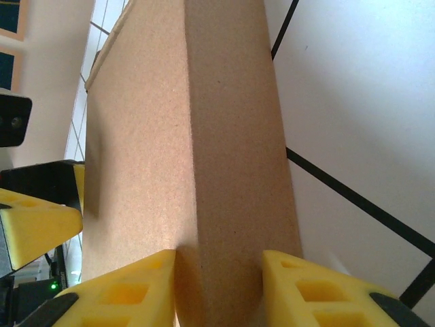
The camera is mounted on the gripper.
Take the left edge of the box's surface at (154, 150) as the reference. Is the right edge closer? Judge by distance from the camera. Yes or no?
yes

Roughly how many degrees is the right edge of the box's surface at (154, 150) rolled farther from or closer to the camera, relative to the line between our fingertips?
closer by 51°

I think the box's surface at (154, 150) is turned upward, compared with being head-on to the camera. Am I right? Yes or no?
yes

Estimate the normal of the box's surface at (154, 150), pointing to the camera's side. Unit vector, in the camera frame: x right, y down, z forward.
(-0.79, -0.09, -0.61)

